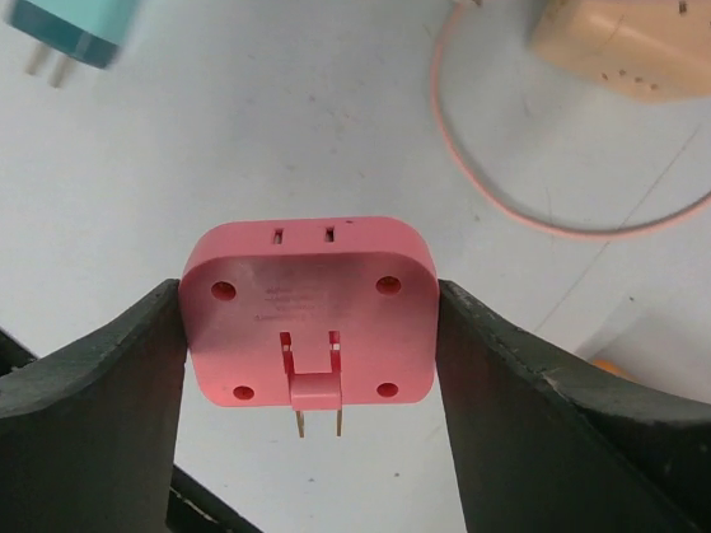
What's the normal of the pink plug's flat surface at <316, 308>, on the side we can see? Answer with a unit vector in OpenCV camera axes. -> x=0.04, y=0.56, z=-0.83
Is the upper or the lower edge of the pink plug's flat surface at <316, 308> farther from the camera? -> lower
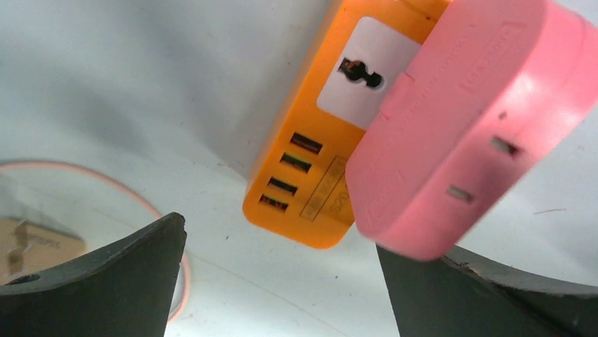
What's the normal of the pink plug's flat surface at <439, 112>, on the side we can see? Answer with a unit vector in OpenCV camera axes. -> x=-0.88, y=-0.42, z=-0.23
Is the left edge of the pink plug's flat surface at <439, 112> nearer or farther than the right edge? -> farther
